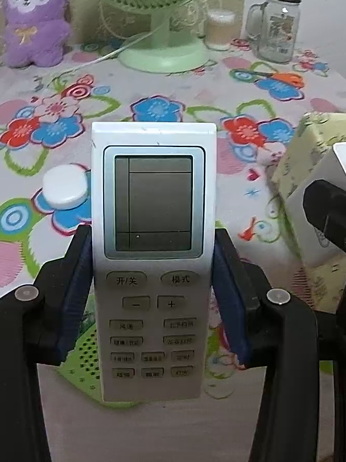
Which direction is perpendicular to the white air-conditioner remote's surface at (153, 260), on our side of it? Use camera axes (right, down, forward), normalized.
x=0.13, y=0.24, z=-0.96
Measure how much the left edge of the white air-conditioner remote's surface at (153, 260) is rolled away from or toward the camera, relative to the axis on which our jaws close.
toward by 2 degrees
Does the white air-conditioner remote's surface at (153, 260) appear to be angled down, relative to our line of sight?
yes
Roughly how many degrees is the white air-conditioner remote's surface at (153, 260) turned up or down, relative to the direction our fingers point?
up by 15 degrees
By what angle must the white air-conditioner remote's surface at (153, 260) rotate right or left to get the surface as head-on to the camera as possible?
turn it left by 4 degrees
